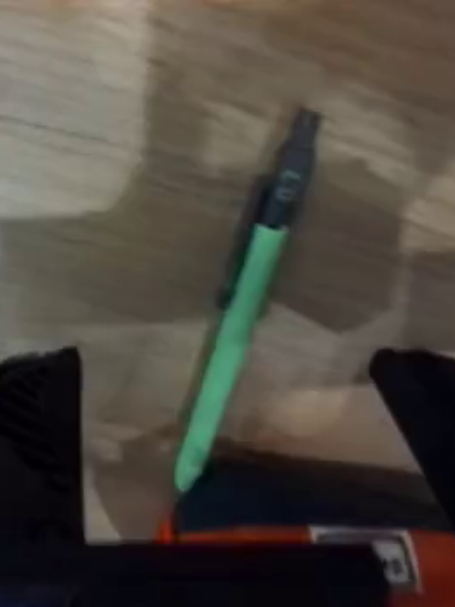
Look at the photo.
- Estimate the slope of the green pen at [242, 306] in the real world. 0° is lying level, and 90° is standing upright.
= 0°.
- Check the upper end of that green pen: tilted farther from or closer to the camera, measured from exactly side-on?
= Closer.
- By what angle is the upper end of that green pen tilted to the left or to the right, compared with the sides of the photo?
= Right by 19°.
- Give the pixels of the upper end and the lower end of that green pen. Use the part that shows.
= [309, 111] and [179, 490]
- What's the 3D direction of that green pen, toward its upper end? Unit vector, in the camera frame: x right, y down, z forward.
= x=0.27, y=-0.86, z=-0.43
